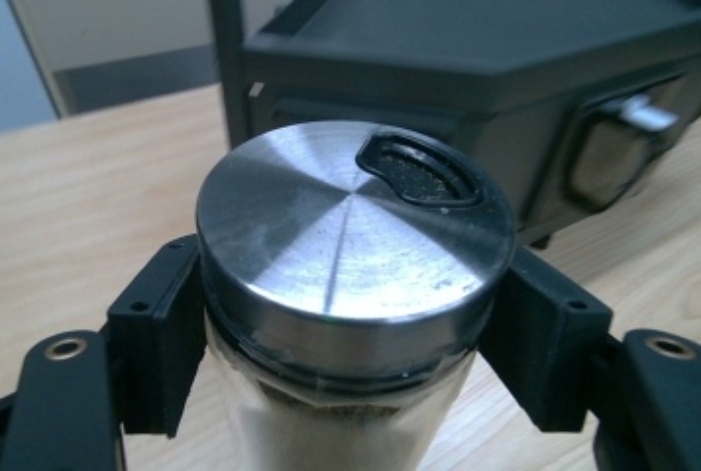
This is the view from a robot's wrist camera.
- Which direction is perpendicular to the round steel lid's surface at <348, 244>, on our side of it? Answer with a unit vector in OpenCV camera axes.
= (0.12, -0.72, -0.69)
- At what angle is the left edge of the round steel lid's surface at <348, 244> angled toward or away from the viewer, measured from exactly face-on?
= Toward the viewer by 9°.
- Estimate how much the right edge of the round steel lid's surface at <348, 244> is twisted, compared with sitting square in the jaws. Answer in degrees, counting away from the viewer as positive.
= 1
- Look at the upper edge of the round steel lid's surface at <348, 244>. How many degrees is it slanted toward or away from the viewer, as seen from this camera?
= Away from the viewer by 45°.
